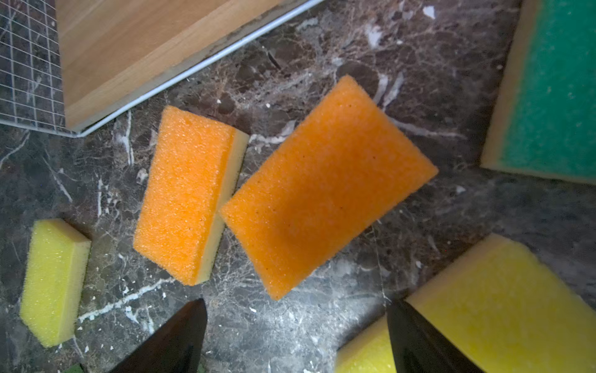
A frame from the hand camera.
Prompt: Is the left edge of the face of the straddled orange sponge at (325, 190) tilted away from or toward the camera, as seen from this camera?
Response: away from the camera

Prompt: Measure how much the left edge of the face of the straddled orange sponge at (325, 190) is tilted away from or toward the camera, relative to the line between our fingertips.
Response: away from the camera by 22°

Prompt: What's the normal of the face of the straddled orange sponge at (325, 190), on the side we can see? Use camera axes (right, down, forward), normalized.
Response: x=-0.36, y=-0.03, z=-0.93

